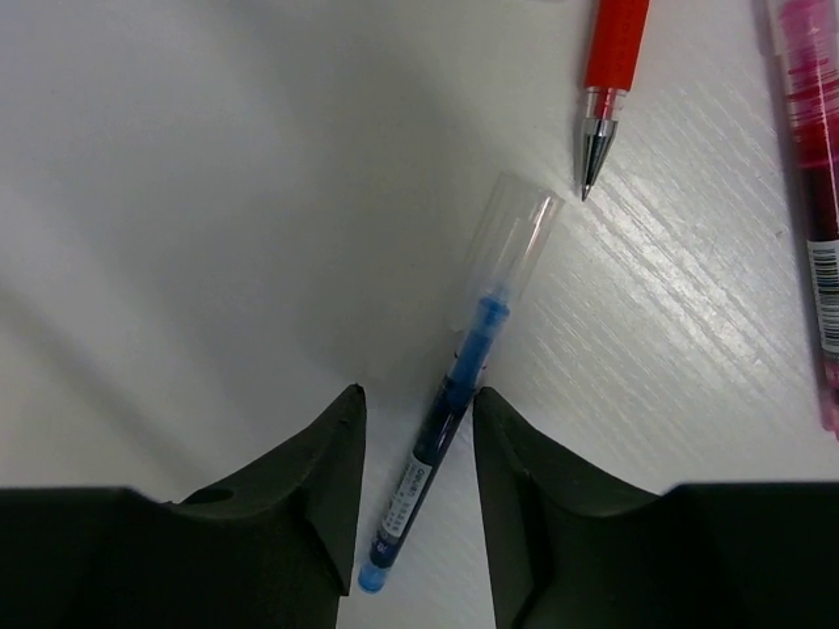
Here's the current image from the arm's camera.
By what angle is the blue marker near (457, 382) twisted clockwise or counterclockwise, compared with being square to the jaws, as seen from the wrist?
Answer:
23 deg clockwise
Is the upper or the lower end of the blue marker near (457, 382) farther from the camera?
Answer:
lower
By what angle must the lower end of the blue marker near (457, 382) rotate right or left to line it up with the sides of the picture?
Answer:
turn it 22 deg right
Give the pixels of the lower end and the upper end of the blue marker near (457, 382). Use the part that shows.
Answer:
(371, 593) and (537, 185)
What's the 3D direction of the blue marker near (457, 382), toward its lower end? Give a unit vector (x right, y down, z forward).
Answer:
x=-0.33, y=0.90, z=0.28
